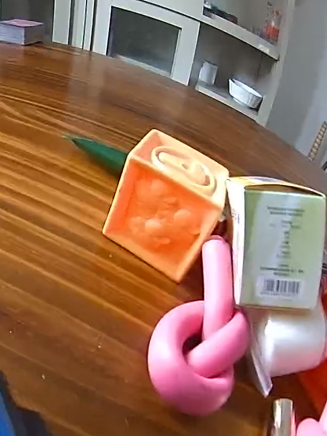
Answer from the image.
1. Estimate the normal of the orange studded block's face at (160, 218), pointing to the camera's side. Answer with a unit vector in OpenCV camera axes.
(-0.26, 0.39, -0.89)
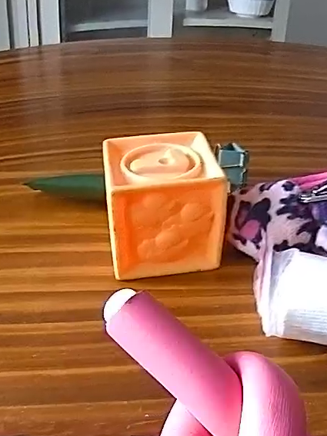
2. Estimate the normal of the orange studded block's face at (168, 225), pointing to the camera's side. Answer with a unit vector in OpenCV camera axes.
(0.13, 0.50, -0.86)
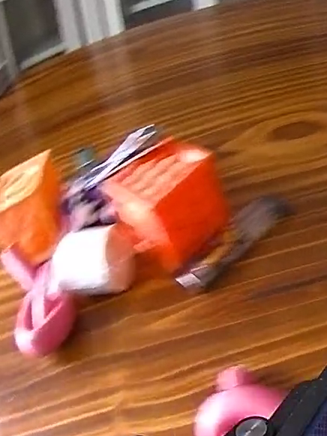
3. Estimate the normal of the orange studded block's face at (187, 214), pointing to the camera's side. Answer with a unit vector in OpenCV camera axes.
(0.55, 0.26, -0.79)
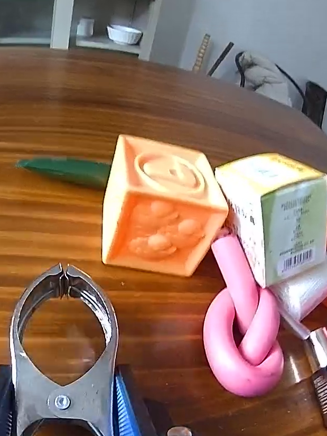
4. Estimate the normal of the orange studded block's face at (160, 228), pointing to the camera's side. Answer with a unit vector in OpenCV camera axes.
(0.11, 0.62, -0.78)
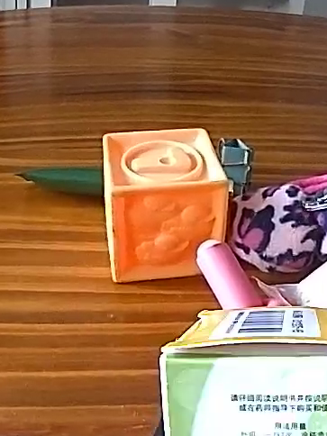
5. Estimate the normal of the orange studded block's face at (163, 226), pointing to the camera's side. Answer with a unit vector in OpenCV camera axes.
(0.13, 0.50, -0.86)
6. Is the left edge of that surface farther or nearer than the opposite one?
Nearer
